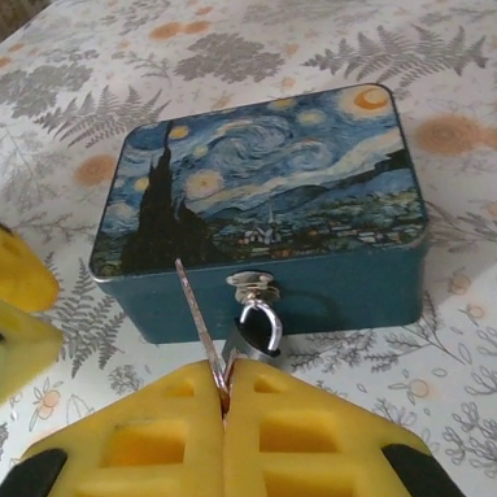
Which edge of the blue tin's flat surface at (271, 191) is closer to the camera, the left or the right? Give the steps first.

Normal (right, down, forward): x=-0.22, y=-0.60, z=-0.77
Result: The right edge

